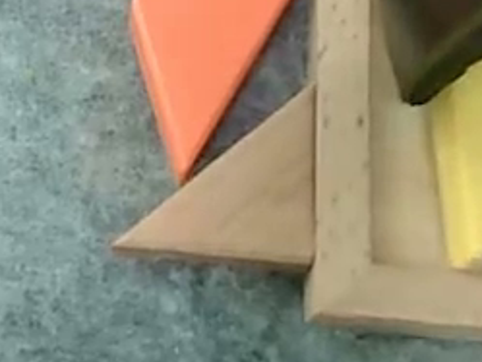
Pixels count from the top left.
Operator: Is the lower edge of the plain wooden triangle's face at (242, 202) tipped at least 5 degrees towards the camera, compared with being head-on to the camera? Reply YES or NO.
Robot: YES
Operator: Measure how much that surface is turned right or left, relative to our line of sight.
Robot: Right by 11 degrees
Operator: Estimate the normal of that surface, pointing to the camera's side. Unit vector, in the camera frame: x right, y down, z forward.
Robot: x=0.19, y=-0.32, z=-0.93
